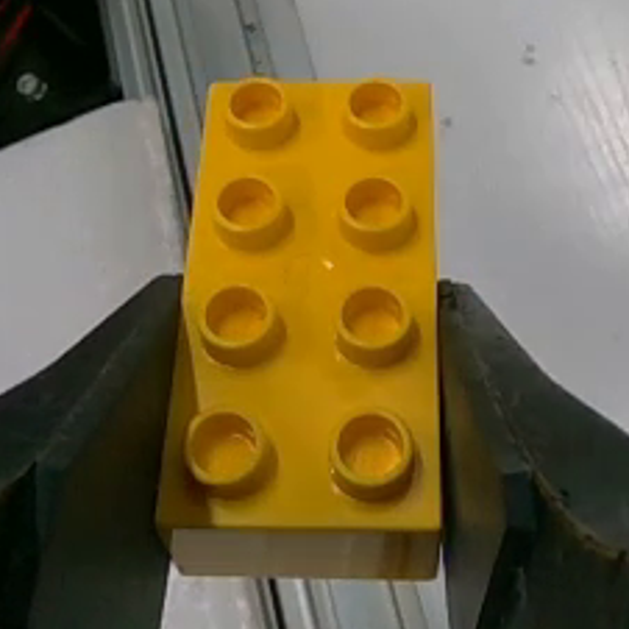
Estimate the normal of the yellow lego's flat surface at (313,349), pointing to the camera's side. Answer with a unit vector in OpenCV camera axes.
(-0.06, -0.49, -0.87)
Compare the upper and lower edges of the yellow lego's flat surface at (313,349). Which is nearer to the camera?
The lower edge
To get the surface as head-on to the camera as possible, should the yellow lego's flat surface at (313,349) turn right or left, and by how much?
Turn it right by 4 deg
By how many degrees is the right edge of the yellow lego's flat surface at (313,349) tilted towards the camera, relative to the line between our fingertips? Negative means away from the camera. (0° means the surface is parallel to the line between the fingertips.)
2
